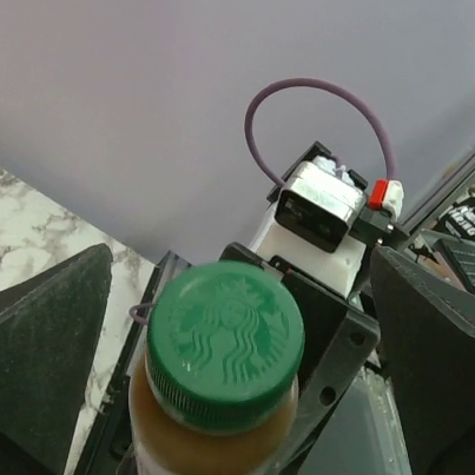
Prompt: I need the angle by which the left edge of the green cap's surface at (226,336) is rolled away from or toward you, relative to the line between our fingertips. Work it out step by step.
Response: Normal (right, down, forward): x=0.13, y=-0.53, z=-0.84
Line between the fingertips: x=1.00, y=0.00, z=-0.05
Result: 10 deg toward

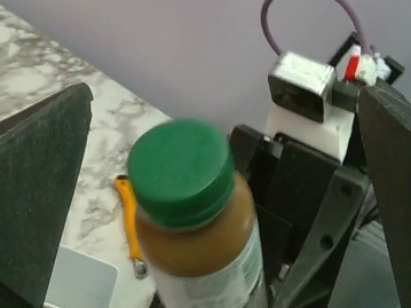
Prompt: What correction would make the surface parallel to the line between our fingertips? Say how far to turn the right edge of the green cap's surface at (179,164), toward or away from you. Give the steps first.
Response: Normal (right, down, forward): x=-0.12, y=-0.57, z=-0.81
Line between the fingertips: x=1.00, y=0.01, z=-0.08
Result: Turn it 3 deg away from me

